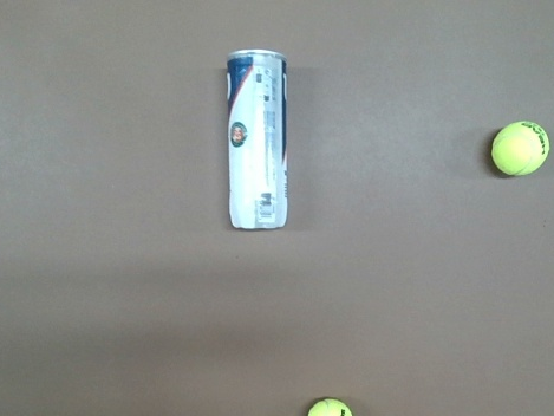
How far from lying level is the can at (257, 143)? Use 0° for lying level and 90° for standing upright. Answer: 0°
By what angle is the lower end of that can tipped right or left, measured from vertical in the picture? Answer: right by 1°
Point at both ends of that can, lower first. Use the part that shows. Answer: (259, 228) and (255, 50)
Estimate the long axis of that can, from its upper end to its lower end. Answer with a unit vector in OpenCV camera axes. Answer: (0.01, 1.00, 0.03)
